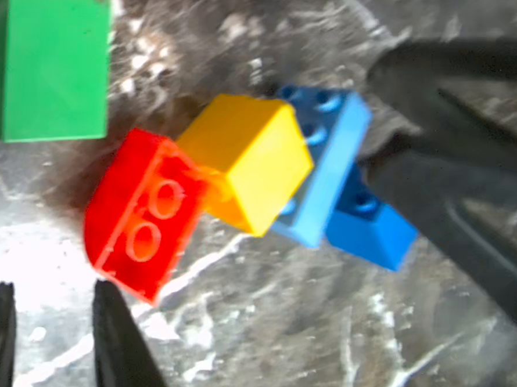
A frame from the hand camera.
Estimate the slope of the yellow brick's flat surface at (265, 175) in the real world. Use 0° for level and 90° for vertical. 1°
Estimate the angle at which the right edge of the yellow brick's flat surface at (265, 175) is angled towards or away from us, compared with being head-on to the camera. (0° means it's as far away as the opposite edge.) Away by 55°
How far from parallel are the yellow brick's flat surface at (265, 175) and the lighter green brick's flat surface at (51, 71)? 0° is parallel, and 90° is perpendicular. 1°
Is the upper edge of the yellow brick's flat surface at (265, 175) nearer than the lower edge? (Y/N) Y
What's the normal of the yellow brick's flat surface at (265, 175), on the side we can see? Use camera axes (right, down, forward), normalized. [0.78, 0.27, -0.57]
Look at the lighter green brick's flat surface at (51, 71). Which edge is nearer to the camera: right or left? Left
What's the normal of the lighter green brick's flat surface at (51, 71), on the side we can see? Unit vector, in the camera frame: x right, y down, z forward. [0.79, 0.26, -0.55]
